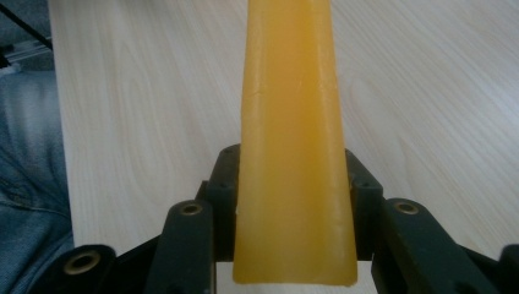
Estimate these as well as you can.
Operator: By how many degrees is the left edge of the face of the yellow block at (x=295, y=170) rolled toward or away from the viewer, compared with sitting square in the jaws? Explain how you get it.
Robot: Normal (right, down, forward): [-0.07, -0.32, -0.95]
Line between the fingertips: [1.00, 0.01, 0.01]
Result: 4 degrees away from the viewer
